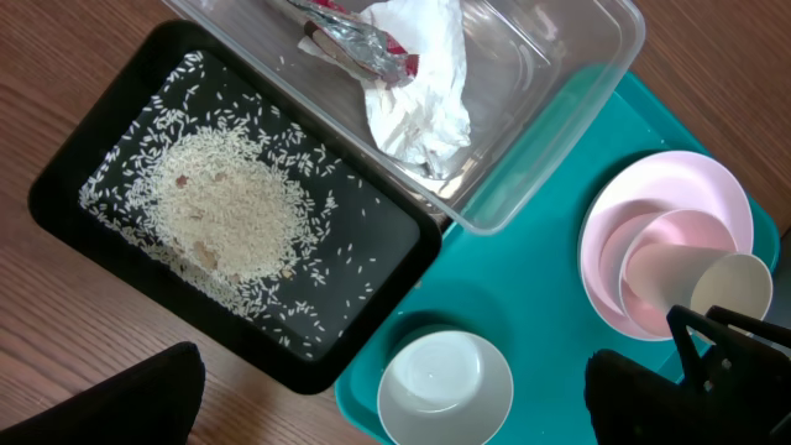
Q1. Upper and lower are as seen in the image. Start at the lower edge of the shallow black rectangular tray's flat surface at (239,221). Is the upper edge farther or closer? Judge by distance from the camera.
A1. Closer

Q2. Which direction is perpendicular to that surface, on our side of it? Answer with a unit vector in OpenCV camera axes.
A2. (0.15, 0.14, -0.98)

